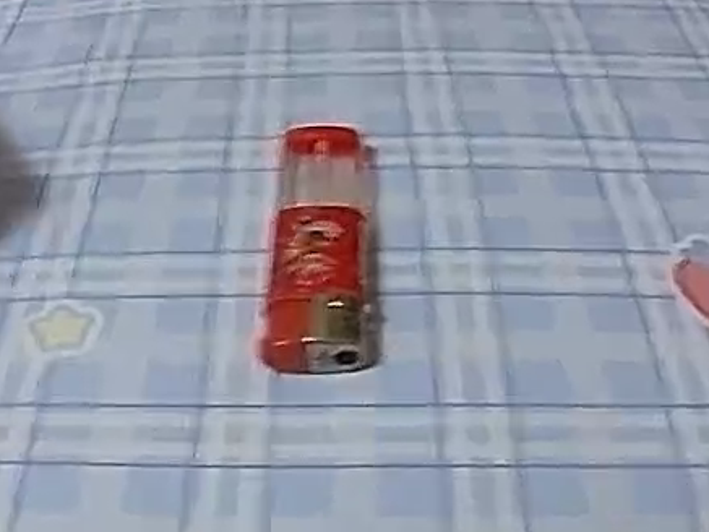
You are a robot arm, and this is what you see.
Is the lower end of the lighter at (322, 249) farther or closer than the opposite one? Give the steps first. Ends: lower (317, 374); upper (326, 125)
Axis, upper to lower (right, down, forward): (0.00, 0.62, -0.79)
Result: closer
